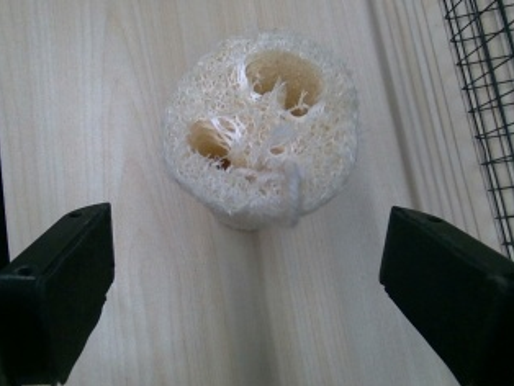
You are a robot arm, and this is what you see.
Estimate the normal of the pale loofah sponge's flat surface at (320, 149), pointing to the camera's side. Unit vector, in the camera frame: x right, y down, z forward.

[-0.04, -0.30, -0.95]

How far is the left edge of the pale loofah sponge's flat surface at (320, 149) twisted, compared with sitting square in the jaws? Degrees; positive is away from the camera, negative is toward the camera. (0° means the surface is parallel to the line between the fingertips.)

9

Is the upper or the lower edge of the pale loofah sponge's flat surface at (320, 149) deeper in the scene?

Upper

